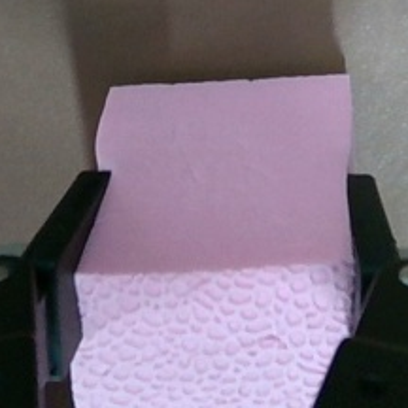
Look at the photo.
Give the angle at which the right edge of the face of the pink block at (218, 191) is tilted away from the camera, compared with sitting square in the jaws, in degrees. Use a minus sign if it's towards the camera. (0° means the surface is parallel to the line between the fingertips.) -4
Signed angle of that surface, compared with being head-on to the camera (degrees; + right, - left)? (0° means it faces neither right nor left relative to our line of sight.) -11
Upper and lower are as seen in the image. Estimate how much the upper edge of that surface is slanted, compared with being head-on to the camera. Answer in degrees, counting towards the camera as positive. -48
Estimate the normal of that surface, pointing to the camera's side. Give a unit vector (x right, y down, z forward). (-0.14, -0.73, -0.67)
